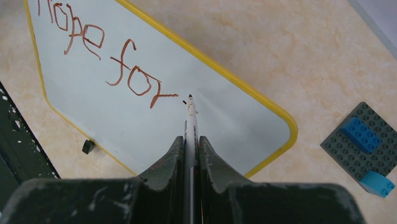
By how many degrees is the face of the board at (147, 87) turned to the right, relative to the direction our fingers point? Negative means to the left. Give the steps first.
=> Normal (right, down, forward): x=-0.45, y=0.51, z=-0.73
Fingers: x=0.00, y=-0.76, z=0.65
Result: -28
